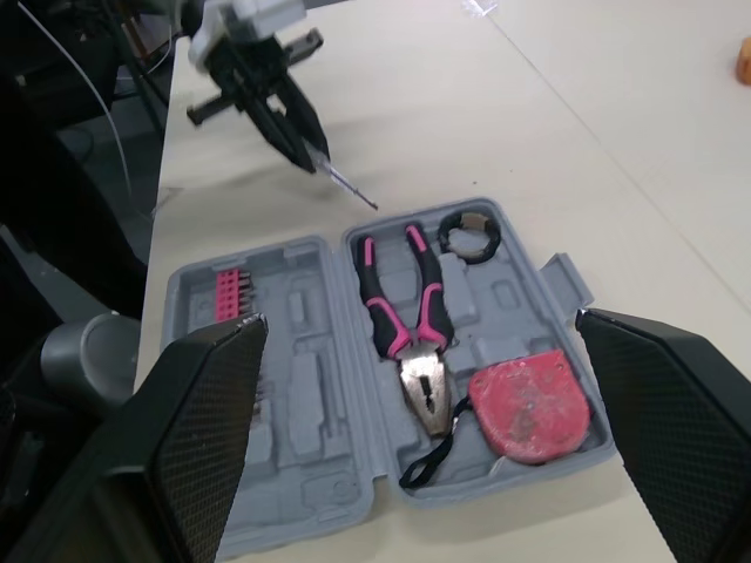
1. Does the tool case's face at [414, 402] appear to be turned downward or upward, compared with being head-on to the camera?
Up
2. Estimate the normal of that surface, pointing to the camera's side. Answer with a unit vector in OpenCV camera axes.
x=-0.16, y=-0.59, z=-0.79
